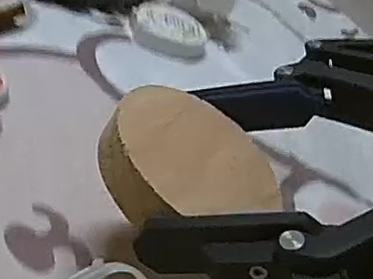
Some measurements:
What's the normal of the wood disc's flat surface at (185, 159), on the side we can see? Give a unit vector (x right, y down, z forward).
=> x=0.42, y=-0.69, z=-0.59
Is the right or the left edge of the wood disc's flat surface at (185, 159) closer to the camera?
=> the left edge
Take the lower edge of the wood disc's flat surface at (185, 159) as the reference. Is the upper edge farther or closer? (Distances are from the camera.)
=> farther
